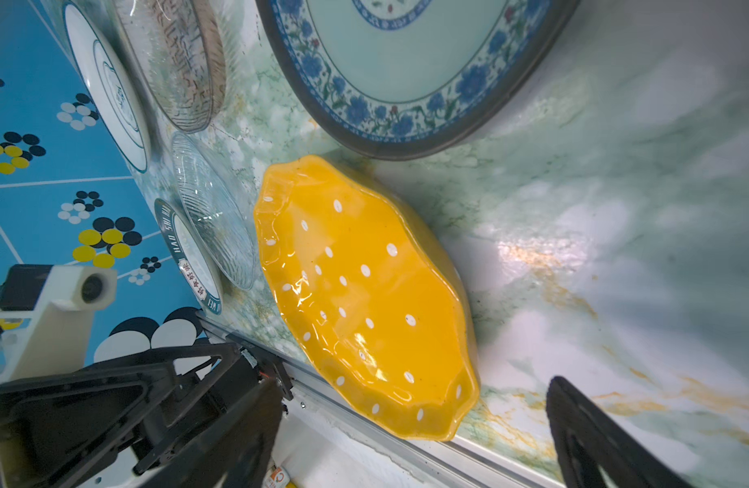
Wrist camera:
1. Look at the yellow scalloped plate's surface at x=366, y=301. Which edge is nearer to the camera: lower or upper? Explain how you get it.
Normal (right, down, forward): (-0.66, 0.41, -0.63)
Result: the upper edge
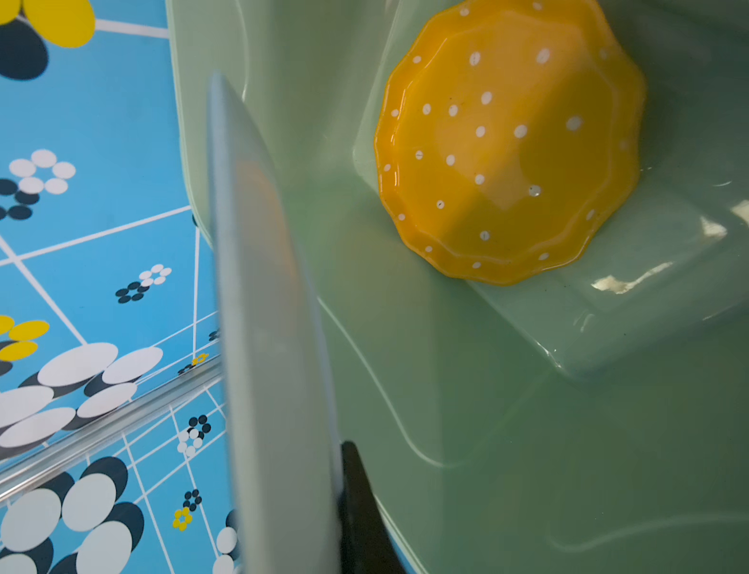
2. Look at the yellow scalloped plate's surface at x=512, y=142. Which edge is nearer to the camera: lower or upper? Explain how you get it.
Normal (right, down, forward): (-0.69, 0.39, -0.61)
Result: the upper edge
